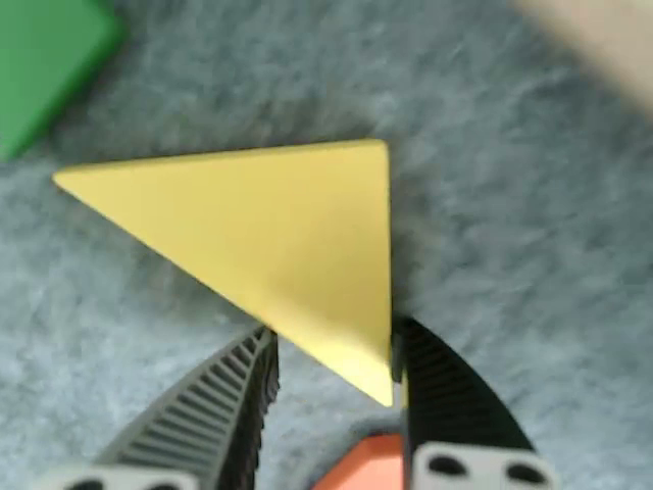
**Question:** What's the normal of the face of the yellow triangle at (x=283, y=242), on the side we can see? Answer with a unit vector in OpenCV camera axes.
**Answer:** x=0.00, y=0.42, z=-0.91

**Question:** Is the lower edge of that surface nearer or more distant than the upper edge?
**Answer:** more distant

